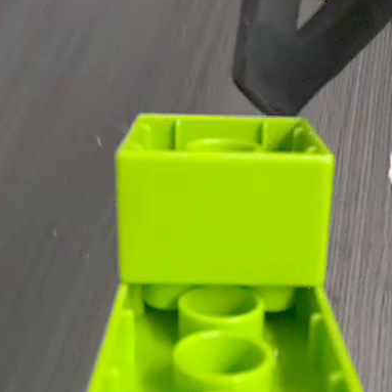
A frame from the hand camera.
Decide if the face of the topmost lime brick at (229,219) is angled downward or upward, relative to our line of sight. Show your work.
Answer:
Normal (right, down, forward): (-0.02, 0.24, -0.97)
Result: downward
